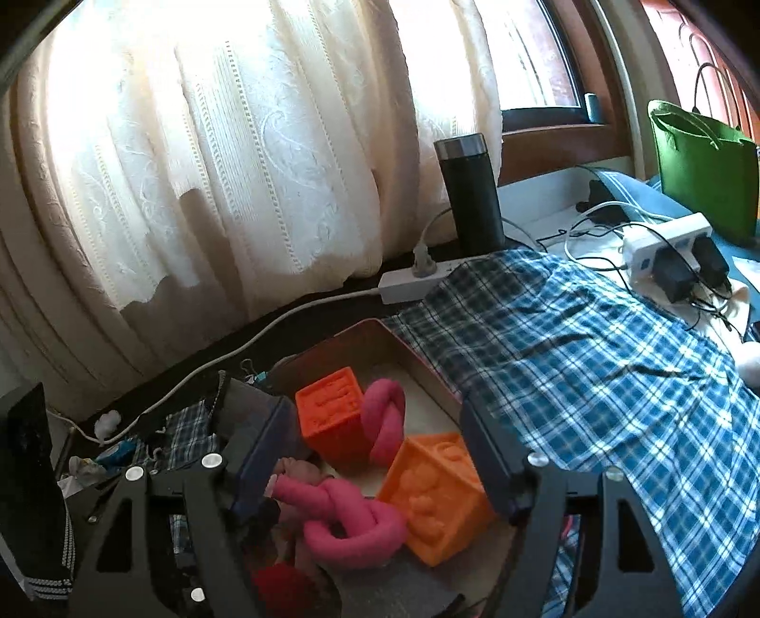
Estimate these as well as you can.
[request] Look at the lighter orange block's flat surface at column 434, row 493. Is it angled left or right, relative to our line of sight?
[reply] Left.
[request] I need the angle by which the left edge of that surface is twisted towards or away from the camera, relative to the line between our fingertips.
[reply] 44 degrees away.
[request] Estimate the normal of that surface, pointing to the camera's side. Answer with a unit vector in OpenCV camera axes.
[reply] x=-0.68, y=-0.39, z=-0.63
